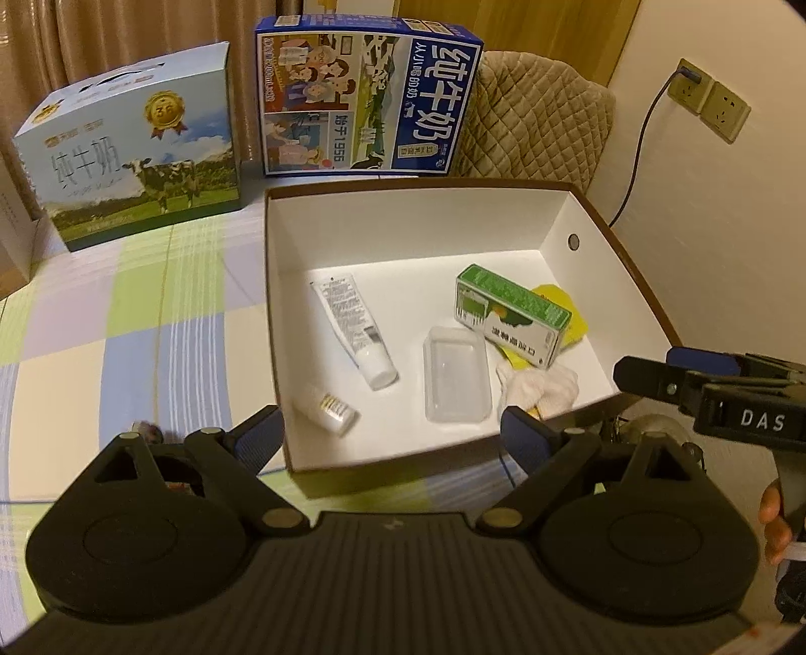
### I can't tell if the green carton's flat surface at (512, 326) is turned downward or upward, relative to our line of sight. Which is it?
Down.

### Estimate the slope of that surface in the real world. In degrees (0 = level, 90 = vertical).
89°.

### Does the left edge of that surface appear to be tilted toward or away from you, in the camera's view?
Away.

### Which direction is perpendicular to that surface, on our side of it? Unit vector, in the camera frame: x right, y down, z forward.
[-0.67, 0.55, -0.50]

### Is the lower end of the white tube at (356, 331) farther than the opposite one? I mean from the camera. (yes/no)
No.

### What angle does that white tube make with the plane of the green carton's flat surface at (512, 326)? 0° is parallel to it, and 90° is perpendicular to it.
23°.

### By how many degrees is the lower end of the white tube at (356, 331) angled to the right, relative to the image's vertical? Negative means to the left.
26

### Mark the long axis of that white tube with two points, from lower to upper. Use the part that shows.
(384, 388) and (329, 274)

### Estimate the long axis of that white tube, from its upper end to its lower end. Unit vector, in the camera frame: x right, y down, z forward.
[0.41, 0.69, -0.59]

